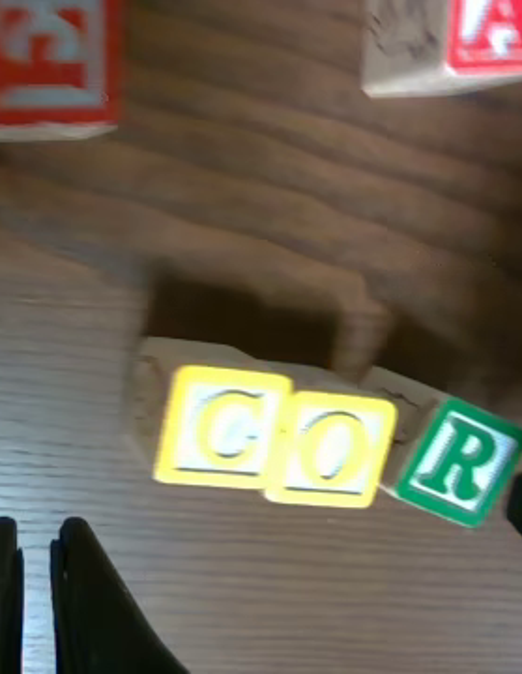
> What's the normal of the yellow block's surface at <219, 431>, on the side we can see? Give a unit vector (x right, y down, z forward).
x=0.46, y=0.20, z=-0.86
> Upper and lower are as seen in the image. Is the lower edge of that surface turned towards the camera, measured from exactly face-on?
no
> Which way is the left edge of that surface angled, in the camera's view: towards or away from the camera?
towards the camera
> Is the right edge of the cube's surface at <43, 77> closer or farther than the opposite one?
farther
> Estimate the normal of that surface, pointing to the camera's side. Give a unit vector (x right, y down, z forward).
x=0.46, y=0.22, z=-0.86
